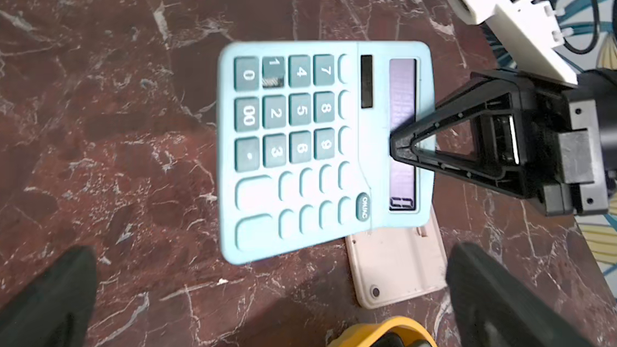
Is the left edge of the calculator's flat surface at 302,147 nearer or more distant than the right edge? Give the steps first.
Normal (right, down, forward): (0.48, 0.26, -0.84)
Result: Nearer
